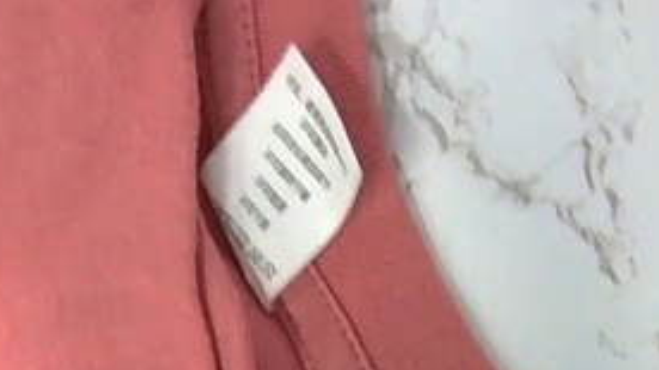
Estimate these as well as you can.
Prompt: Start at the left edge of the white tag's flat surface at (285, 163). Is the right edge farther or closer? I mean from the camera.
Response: closer

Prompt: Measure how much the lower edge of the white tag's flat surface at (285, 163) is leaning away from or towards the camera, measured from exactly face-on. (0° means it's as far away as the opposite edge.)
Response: 7 deg away from the camera

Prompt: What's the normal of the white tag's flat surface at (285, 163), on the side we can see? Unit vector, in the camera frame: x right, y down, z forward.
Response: [-0.36, 0.13, -0.93]

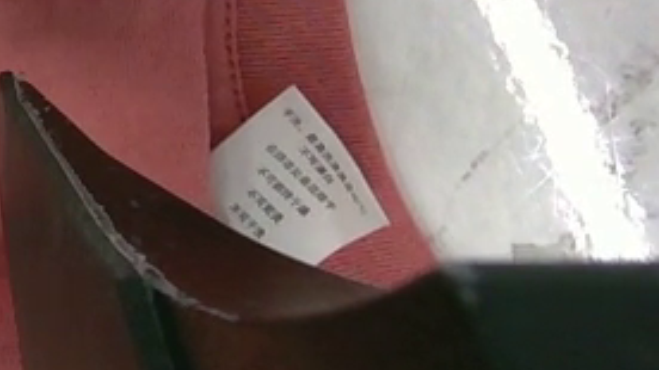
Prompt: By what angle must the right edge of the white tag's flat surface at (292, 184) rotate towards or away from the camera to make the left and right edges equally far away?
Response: turn it 4 deg towards the camera

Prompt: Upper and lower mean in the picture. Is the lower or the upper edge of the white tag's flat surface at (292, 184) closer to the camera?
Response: the upper edge

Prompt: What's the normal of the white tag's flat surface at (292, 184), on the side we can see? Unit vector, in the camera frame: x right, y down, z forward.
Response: [0.10, 0.34, -0.94]

